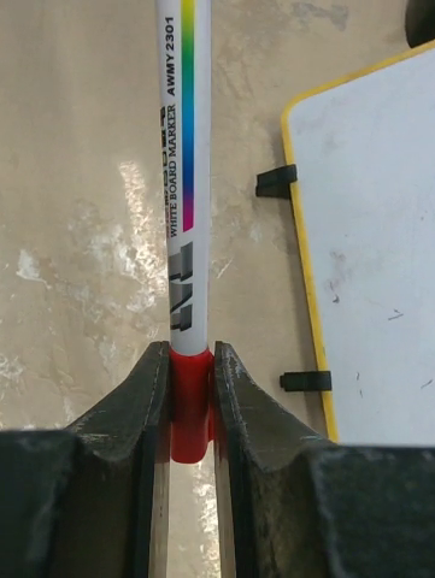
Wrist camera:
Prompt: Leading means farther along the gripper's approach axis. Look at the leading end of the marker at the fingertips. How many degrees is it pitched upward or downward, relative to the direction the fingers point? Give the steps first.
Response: Ends: upper (183, 0); lower (191, 463)
Axis, lower to upper (right, down, forward): [0.01, -0.88, -0.47]
Fingers: [-0.03, -0.76, 0.65]
Result: up by 69°

